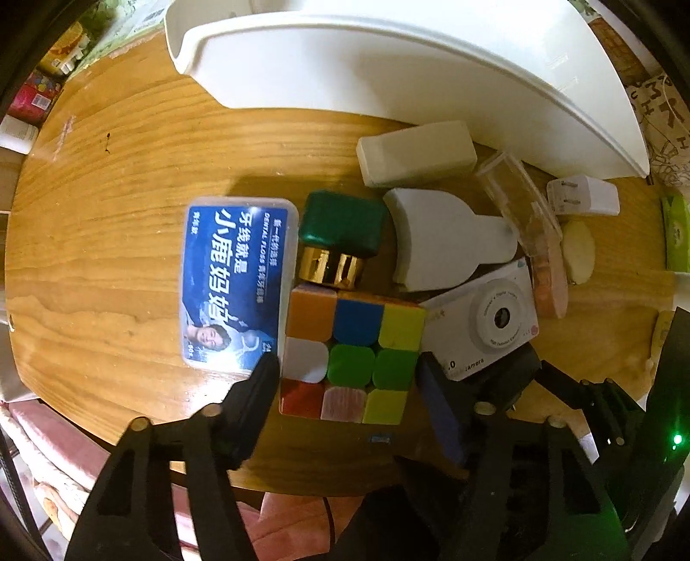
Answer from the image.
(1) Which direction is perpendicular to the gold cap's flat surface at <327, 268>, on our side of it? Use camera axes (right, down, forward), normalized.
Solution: x=0.15, y=0.15, z=-0.98
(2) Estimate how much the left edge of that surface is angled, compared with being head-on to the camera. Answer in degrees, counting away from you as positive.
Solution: -5
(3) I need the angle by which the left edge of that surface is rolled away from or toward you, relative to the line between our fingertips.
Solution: 8° toward.
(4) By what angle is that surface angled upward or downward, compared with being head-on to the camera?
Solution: 6° down.
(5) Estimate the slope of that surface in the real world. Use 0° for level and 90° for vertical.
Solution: 8°.
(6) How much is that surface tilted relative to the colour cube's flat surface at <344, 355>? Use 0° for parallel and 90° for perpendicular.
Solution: 9°.
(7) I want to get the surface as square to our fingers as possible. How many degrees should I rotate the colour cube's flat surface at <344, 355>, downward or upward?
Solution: Turn it 11° down.
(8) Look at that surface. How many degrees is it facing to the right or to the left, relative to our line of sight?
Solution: 3° right.
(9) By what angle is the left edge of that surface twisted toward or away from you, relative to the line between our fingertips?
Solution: 2° toward.
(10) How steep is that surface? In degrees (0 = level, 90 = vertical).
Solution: 2°.
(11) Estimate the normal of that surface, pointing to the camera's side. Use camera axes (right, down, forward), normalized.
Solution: x=0.04, y=0.05, z=-1.00
